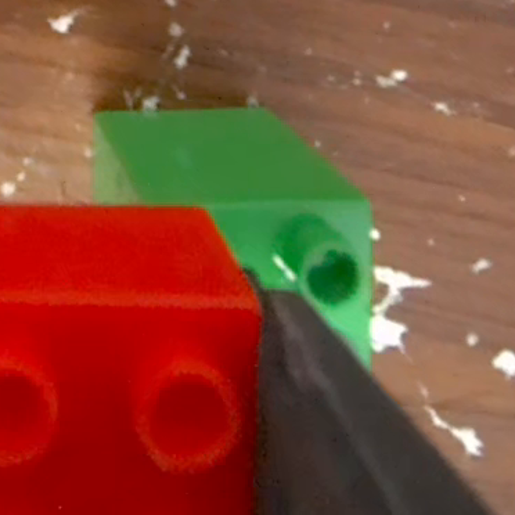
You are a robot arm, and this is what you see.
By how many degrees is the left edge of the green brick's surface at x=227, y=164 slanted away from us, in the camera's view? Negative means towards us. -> -5
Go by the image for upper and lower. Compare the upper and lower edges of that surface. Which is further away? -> upper
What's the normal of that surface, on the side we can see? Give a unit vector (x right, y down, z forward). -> [0.05, -0.89, -0.45]
